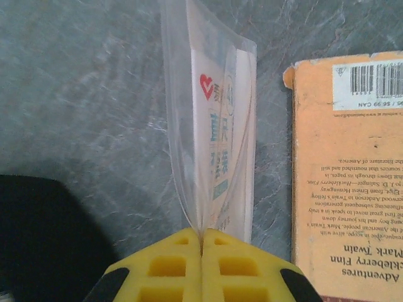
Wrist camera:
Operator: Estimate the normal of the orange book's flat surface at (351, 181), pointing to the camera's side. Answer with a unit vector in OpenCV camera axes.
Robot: [-0.28, -0.01, -0.96]
